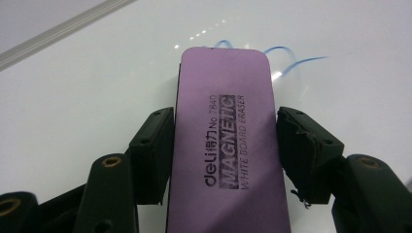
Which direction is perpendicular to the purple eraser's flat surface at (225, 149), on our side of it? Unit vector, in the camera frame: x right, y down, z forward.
[0.04, -0.41, -0.91]
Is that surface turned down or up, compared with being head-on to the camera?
Up
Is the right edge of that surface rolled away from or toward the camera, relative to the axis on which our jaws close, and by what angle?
Away by 2°
